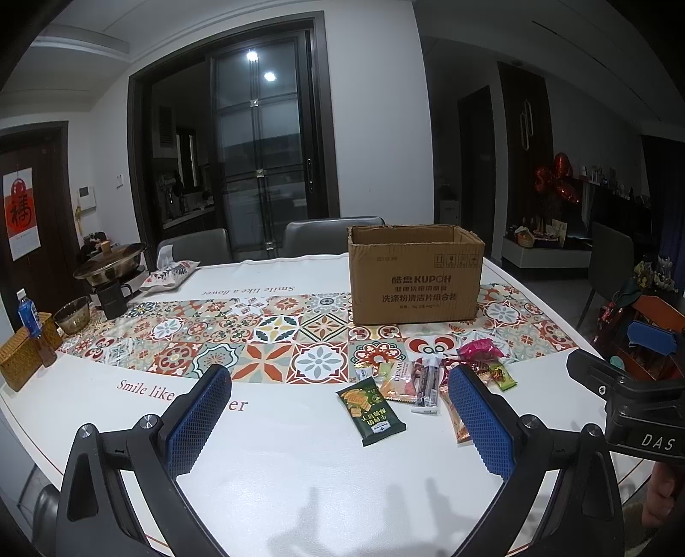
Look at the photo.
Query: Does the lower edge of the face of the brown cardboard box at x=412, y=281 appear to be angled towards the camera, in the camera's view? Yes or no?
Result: No.
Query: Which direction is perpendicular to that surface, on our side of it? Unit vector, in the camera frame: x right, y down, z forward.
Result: x=-0.05, y=0.41, z=-0.91
